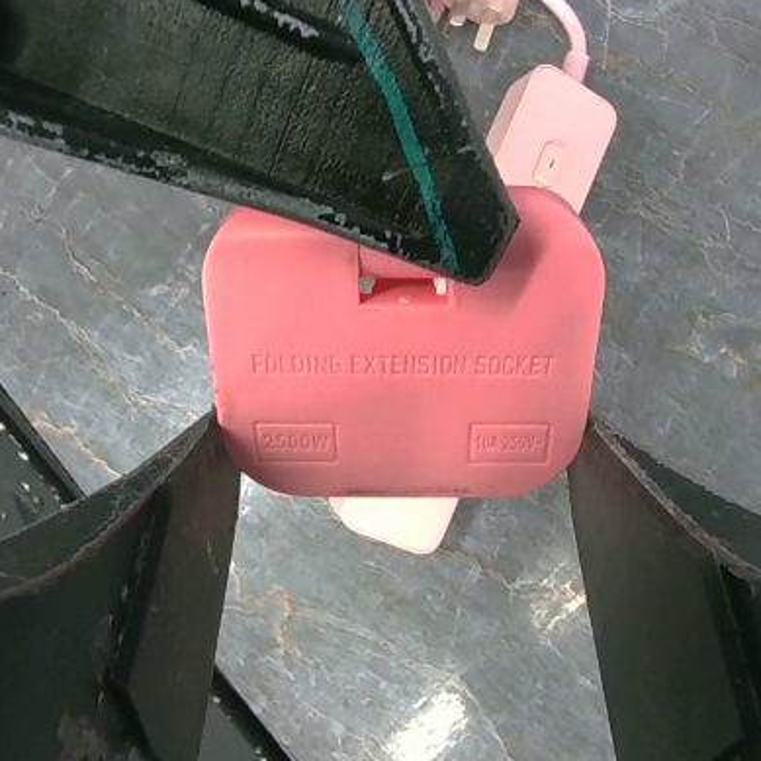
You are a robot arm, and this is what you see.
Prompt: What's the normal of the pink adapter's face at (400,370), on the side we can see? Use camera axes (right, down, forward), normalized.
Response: [-0.03, 0.46, -0.89]

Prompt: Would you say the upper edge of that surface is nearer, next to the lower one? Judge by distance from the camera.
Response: Yes.

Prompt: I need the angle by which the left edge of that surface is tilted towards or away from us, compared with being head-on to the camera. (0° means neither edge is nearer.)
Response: 0°.

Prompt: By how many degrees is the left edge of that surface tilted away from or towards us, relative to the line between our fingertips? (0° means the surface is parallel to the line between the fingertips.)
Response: Towards by 1°.

